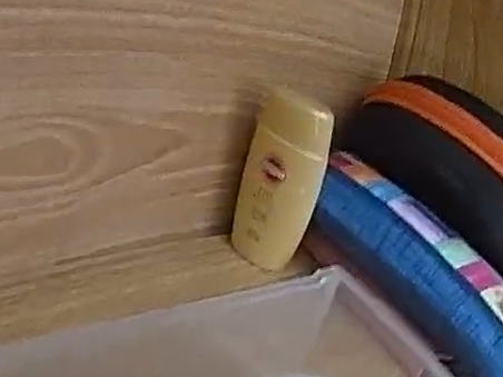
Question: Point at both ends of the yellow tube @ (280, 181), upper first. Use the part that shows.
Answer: (298, 94) and (257, 269)

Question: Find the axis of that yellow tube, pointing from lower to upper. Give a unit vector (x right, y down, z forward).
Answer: [0.26, -0.91, -0.34]

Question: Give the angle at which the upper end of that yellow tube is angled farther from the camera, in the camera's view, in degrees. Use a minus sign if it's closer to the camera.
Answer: -19

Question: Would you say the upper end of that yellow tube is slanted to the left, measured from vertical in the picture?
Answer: nope

